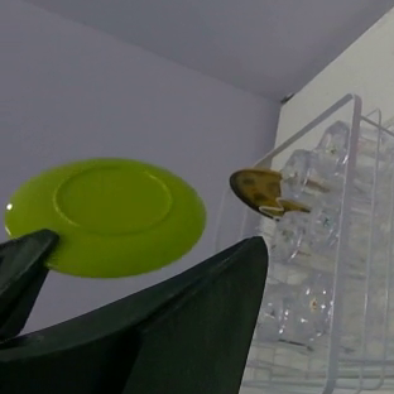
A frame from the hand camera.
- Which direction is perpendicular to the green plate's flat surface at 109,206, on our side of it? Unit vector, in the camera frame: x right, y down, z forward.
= [0.05, -0.66, -0.75]
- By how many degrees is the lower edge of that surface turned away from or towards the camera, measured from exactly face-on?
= 41 deg towards the camera
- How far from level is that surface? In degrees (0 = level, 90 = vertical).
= 73 deg
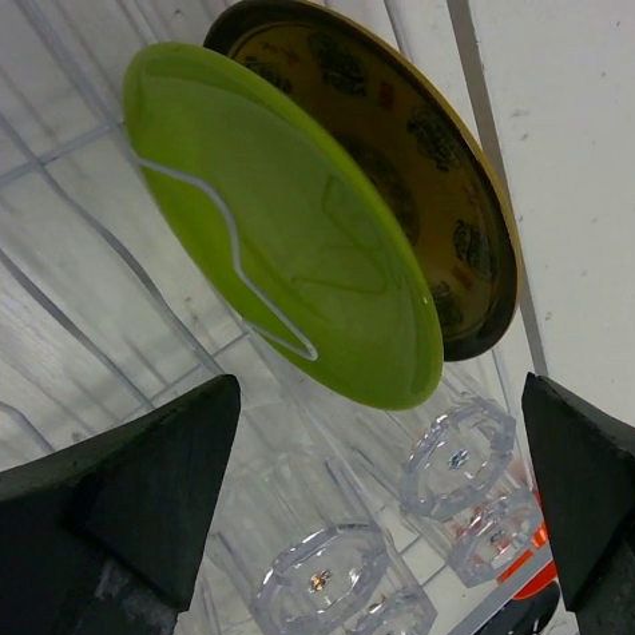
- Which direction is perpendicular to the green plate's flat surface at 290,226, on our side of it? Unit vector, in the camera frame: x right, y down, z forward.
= [-0.65, 0.63, -0.41]
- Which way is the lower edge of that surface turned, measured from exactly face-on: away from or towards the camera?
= away from the camera
